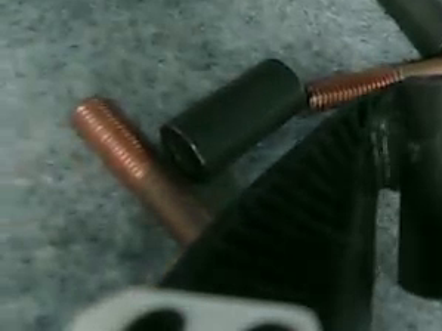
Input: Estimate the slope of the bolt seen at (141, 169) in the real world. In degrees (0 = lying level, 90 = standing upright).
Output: 3 degrees.
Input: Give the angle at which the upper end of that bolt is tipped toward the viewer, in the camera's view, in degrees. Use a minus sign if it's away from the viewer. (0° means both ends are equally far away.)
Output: -25
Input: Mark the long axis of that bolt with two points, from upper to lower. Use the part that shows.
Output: (81, 102) and (199, 235)
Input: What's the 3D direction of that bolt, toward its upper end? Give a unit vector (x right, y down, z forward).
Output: (-0.63, -0.69, 0.36)
